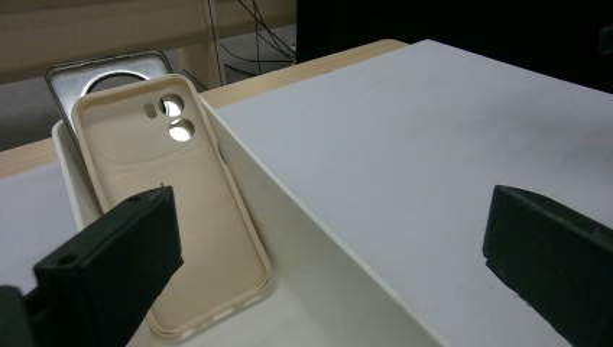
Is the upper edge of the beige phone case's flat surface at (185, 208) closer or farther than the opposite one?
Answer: farther
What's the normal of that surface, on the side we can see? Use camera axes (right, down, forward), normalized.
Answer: x=0.27, y=-0.25, z=-0.93
